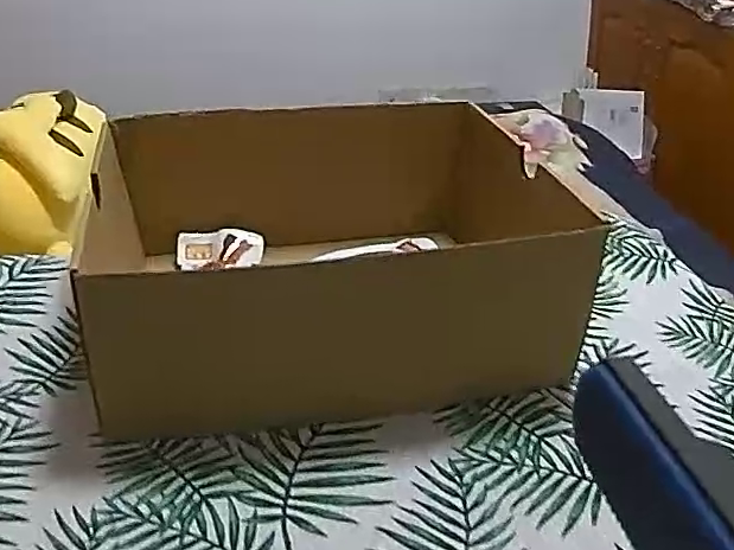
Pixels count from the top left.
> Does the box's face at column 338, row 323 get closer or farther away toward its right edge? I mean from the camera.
farther away
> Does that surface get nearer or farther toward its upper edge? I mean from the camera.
nearer
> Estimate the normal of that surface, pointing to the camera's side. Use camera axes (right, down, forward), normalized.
x=0.25, y=0.56, z=-0.79
